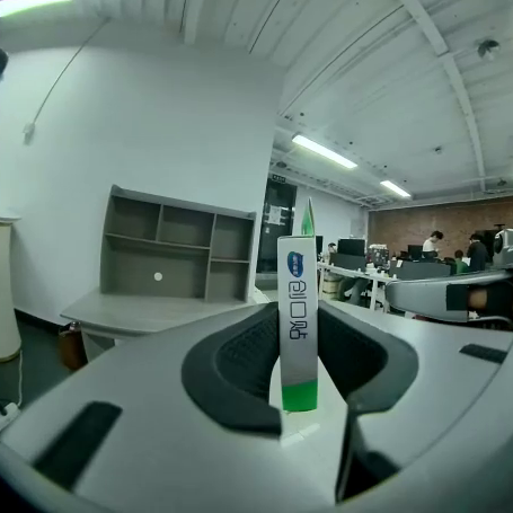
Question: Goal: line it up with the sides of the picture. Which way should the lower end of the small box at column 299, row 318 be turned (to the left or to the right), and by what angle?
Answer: turn it 1 deg to the left

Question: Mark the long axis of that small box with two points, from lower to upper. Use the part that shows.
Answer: column 299, row 411 and column 298, row 236

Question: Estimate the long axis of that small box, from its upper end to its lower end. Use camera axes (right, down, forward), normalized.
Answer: [0.00, 1.00, 0.01]

